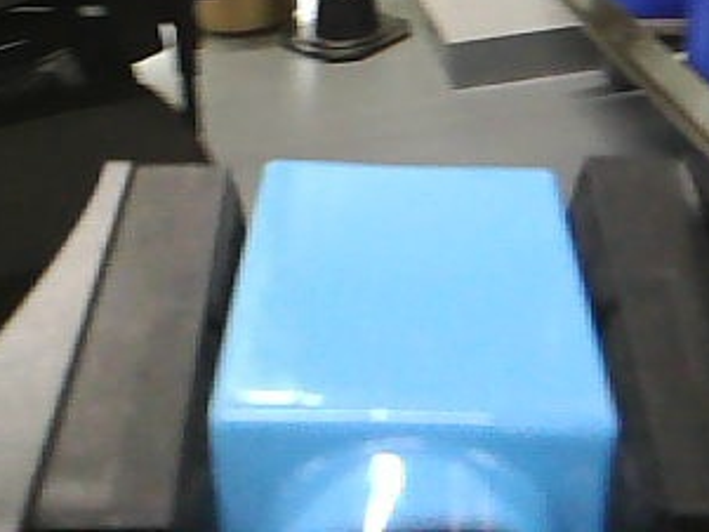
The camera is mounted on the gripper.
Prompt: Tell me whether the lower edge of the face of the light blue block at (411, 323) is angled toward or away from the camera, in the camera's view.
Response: Toward.

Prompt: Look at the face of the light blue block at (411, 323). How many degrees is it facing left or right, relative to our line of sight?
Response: Right by 5°.

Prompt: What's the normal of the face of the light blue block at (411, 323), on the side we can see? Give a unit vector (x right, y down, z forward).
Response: [0.03, -0.80, -0.61]

